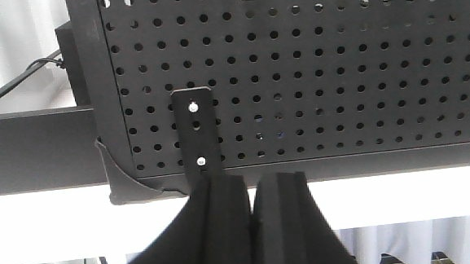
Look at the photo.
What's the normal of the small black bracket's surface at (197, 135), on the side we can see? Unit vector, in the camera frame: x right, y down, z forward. (0.09, 0.42, -0.90)
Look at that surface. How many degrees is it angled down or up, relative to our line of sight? Down by 25 degrees.
